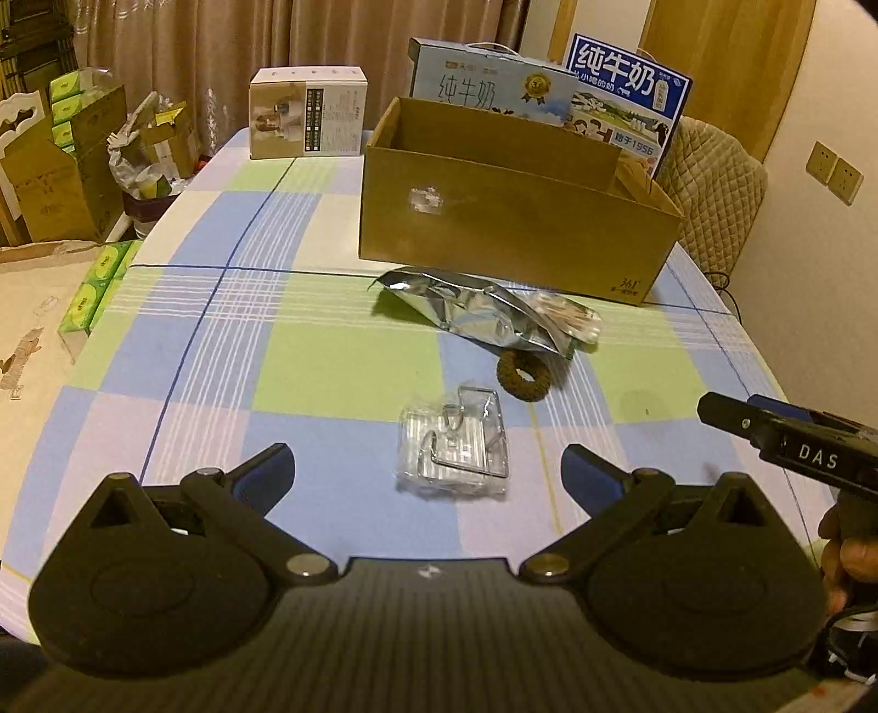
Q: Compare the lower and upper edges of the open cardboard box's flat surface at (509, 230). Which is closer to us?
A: Upper
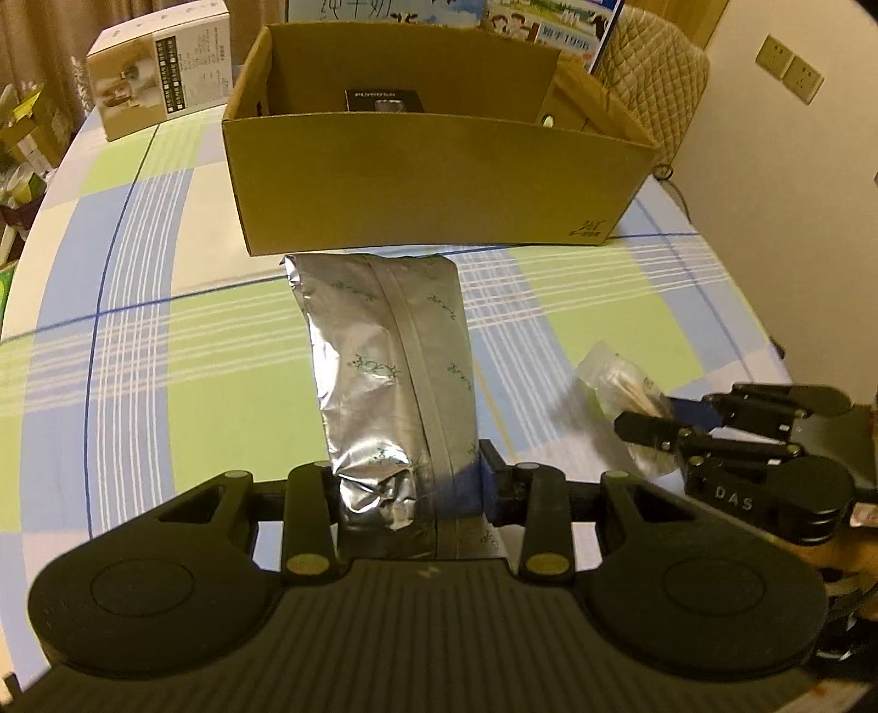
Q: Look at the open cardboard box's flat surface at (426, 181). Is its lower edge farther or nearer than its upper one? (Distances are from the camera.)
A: Farther
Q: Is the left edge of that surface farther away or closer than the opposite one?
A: Closer
